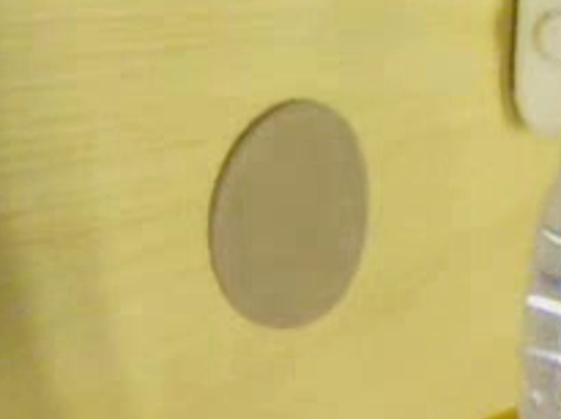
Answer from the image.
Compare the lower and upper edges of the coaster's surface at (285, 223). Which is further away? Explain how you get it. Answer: Normal (right, down, forward): [0.76, 0.18, -0.63]
Result: The lower edge.
